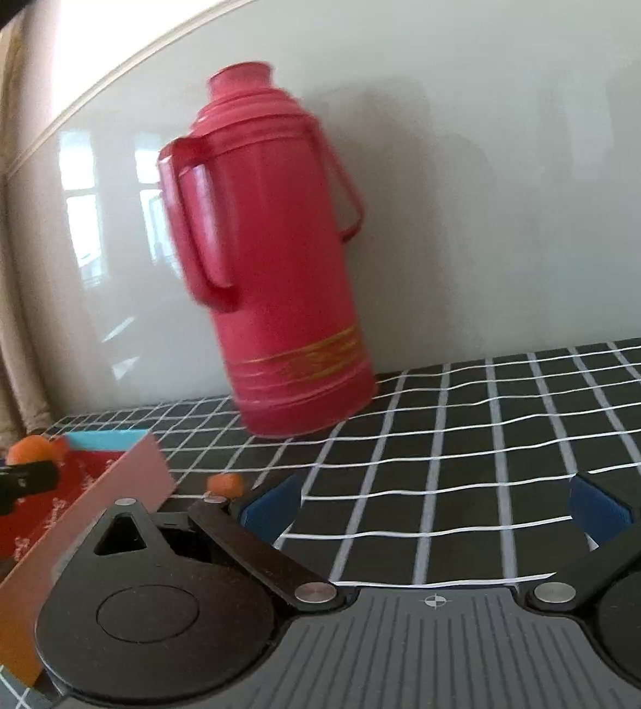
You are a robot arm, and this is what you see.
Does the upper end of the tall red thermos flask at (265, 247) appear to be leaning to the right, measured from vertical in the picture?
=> No
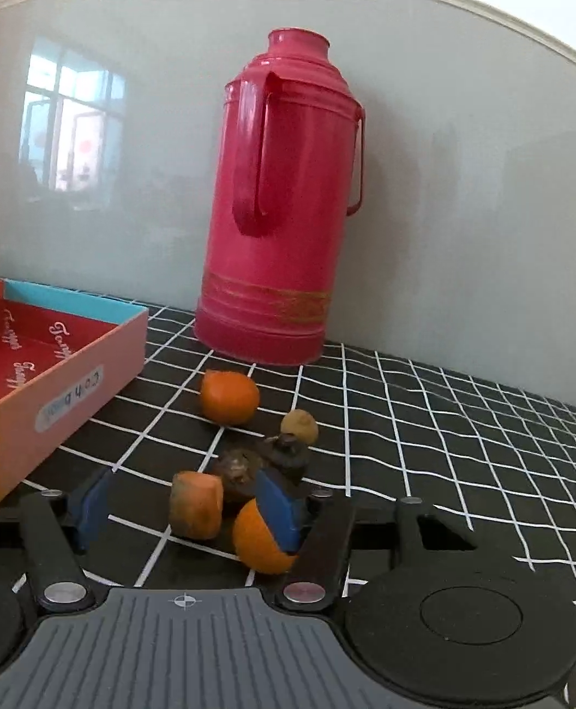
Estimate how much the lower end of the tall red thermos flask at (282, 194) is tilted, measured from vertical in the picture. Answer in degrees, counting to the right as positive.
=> -7
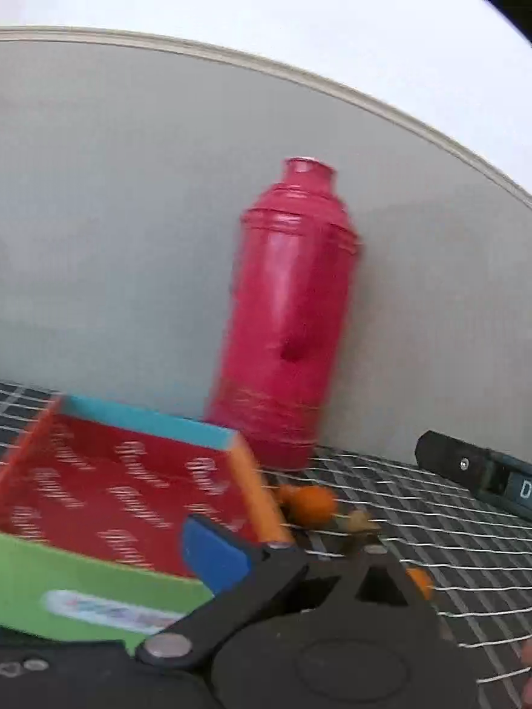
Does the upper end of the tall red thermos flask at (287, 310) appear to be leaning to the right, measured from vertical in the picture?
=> Yes
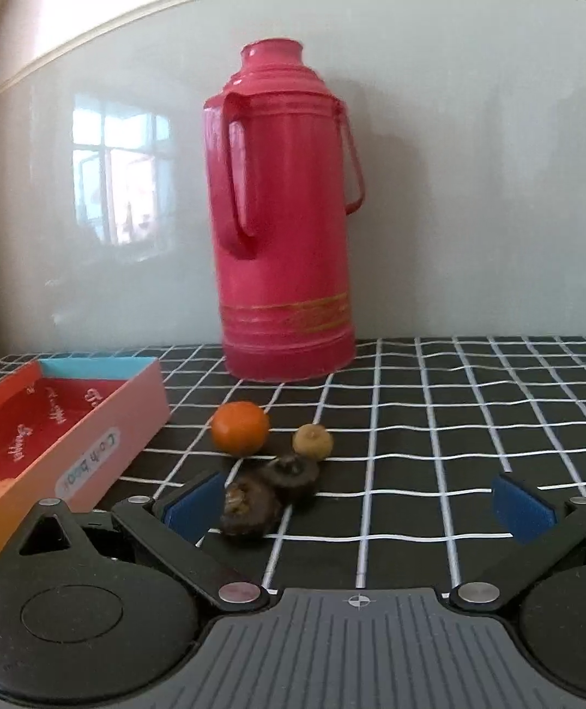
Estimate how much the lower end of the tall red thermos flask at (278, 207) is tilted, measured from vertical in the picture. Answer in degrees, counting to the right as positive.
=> 2
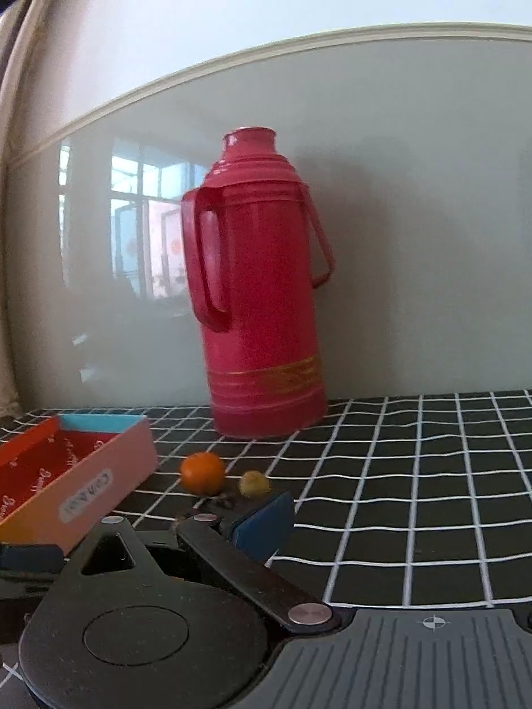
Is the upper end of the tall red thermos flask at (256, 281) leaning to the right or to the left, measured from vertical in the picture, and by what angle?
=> 4° left
